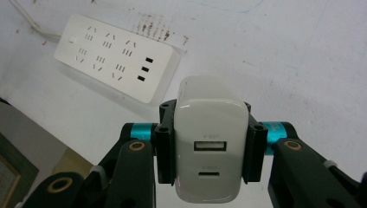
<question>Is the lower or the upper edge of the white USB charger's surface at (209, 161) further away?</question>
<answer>Lower.</answer>
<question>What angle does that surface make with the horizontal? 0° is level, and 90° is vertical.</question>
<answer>30 degrees.</answer>
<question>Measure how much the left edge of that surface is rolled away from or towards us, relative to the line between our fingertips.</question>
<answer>1 degree away.</answer>
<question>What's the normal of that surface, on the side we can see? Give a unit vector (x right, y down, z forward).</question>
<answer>[-0.01, 0.30, -0.95]</answer>
